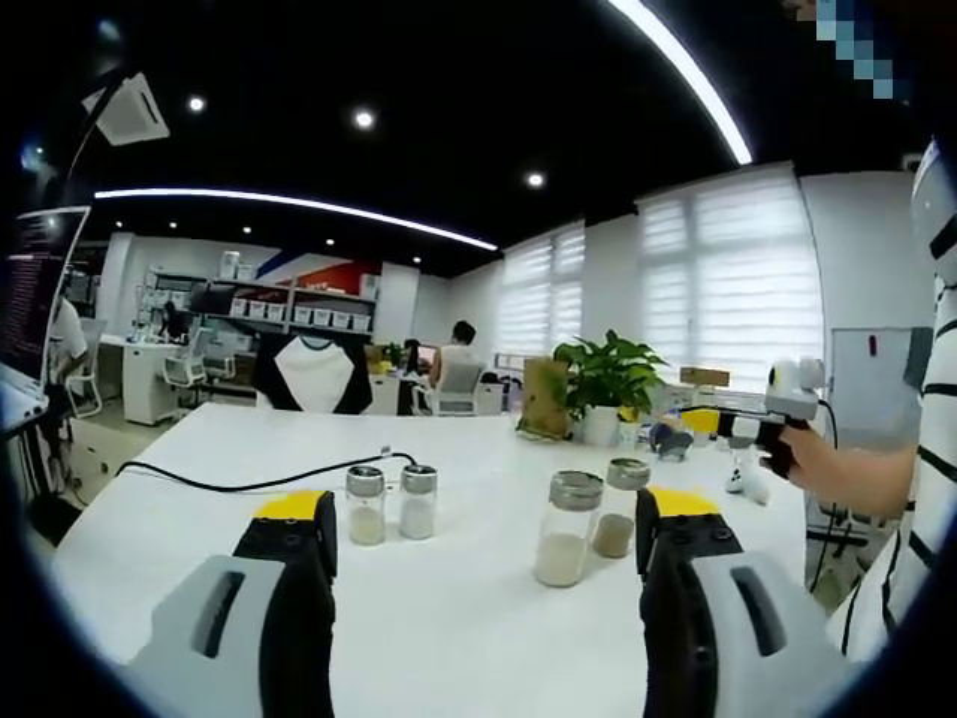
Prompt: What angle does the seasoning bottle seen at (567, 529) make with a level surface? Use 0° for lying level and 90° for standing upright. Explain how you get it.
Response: Ends: upper (580, 471); lower (552, 586)
Axis, lower to upper (right, down, forward): [0.12, -0.99, 0.02]
Up: [0.11, -0.99, 0.01]
Result: 89°

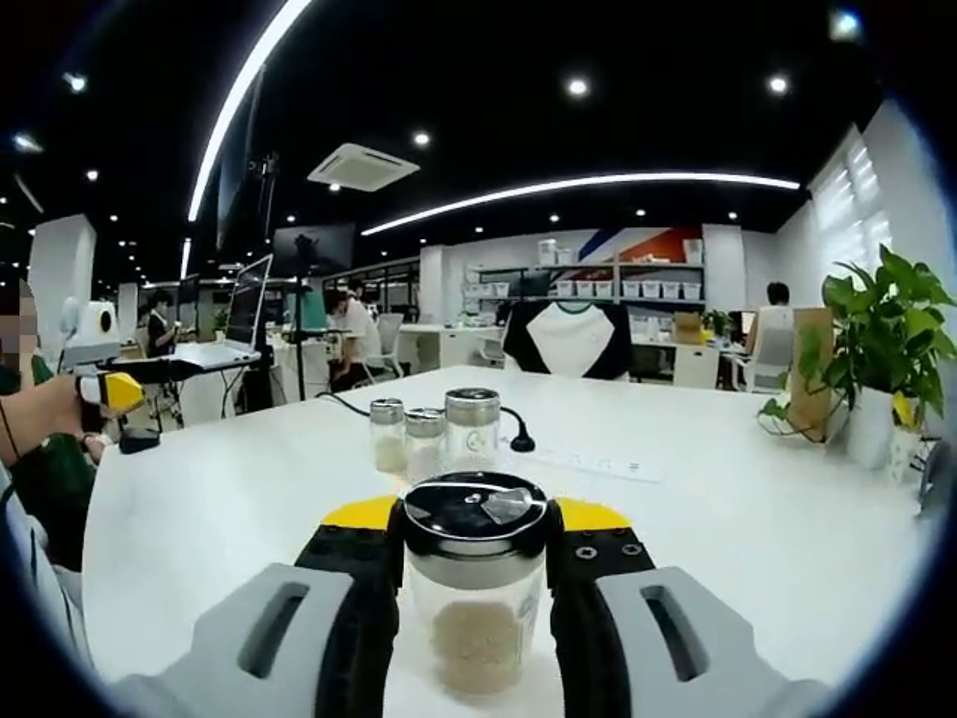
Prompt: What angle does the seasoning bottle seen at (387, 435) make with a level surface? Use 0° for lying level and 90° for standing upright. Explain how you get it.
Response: Ends: lower (391, 472); upper (385, 399)
Axis, upper to lower (right, down, forward): [-0.01, 0.99, 0.11]
Up: [0.00, -0.99, -0.14]
Result: 88°

